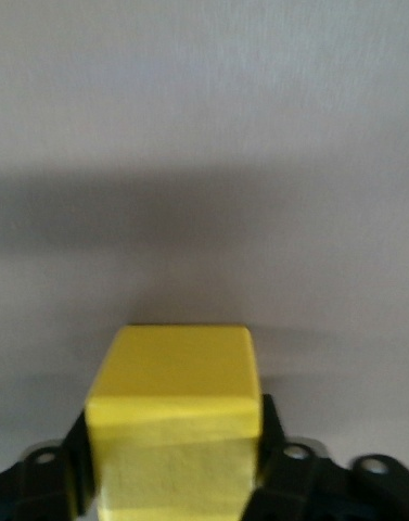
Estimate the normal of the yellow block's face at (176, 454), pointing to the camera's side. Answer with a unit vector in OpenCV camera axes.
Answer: x=-0.02, y=0.25, z=-0.97
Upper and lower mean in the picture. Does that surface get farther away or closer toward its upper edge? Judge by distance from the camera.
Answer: closer
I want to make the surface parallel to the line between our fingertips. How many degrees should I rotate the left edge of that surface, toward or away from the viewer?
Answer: turn it toward the viewer by 1 deg
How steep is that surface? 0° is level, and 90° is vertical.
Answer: 2 deg
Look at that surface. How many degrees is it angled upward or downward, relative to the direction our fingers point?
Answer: downward by 8 deg
